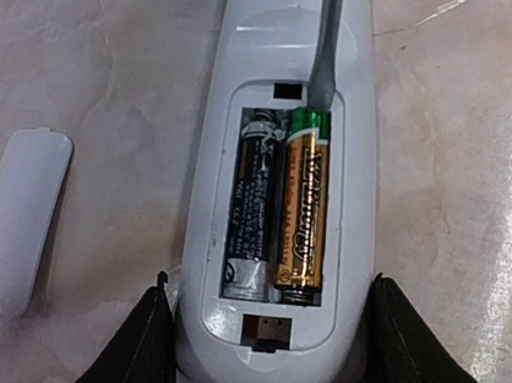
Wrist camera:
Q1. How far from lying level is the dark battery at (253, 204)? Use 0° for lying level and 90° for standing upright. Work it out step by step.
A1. Ends: upper (262, 109); lower (244, 300)
Axis, lower to upper (right, down, forward): x=0.09, y=-0.96, z=0.25
Up: x=-0.13, y=-0.26, z=-0.96
Result: 0°.

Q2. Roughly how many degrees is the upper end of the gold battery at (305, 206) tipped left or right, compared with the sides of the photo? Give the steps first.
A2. Ends: upper (311, 110); lower (296, 303)
Result: 4° right.

